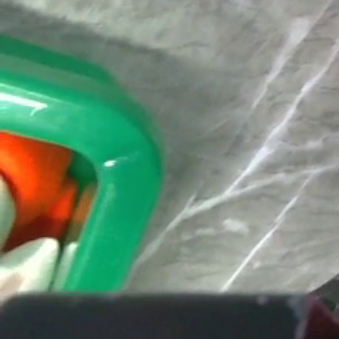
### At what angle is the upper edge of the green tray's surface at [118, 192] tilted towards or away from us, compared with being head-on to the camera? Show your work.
Normal (right, down, forward): (0.01, 0.48, -0.88)
Result: 31 deg towards us.

